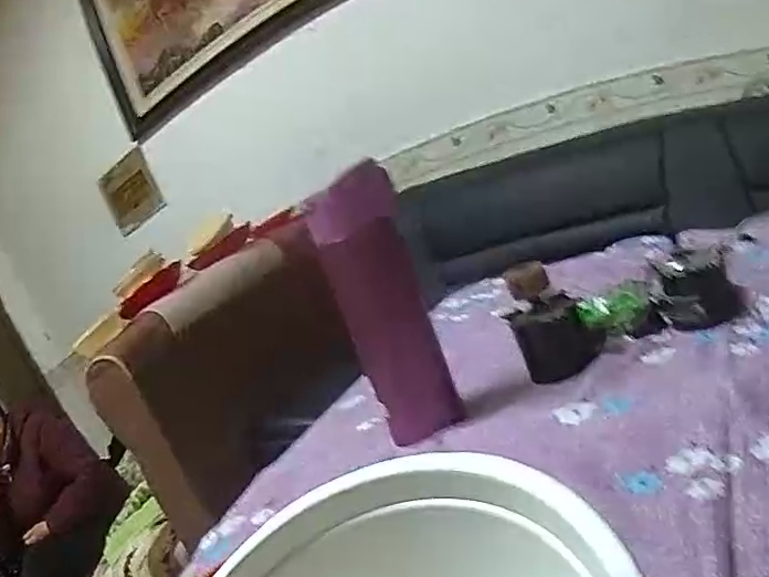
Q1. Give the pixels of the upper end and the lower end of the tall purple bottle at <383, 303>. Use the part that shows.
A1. <337, 170> and <433, 436>

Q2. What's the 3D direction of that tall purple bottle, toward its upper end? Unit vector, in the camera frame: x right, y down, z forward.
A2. [-0.35, -0.93, -0.07]

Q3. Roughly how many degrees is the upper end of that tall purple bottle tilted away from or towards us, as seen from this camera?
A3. towards us by 5 degrees

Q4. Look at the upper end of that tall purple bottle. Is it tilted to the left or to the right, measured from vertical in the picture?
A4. to the left

